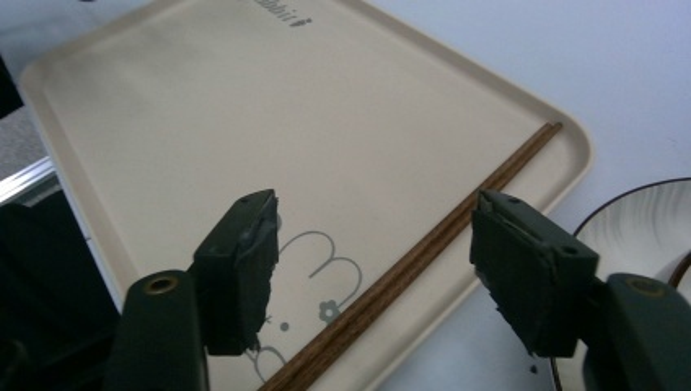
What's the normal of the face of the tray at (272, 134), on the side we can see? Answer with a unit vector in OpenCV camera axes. (-0.10, -0.51, -0.85)
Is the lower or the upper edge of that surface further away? upper
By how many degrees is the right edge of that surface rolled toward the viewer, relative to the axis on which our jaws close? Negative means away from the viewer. 6
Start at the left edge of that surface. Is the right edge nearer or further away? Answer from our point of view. nearer
